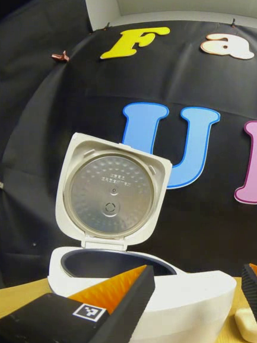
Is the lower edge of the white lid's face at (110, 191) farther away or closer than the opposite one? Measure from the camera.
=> Farther away.
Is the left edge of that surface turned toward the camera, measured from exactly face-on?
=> Yes.
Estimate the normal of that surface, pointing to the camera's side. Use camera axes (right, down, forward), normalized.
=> [0.36, 0.08, -0.93]
